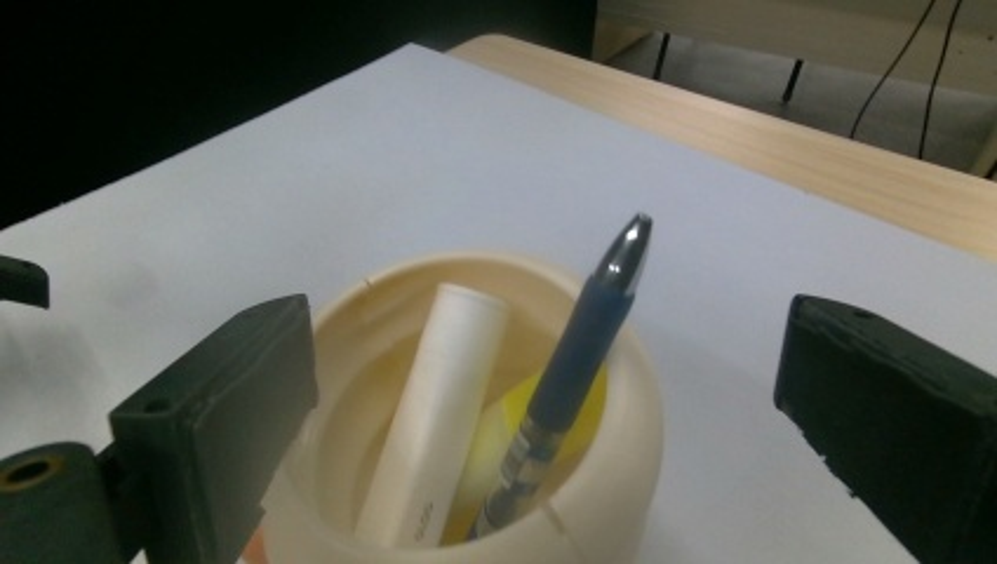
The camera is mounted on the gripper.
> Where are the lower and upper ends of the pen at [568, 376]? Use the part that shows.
[485, 549] and [645, 215]
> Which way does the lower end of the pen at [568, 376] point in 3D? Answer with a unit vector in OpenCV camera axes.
[-0.34, 0.87, 0.34]
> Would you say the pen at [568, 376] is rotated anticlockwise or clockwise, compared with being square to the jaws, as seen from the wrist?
clockwise
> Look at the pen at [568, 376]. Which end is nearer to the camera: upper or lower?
upper
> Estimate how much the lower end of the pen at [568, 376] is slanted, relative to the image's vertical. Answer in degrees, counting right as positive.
-26
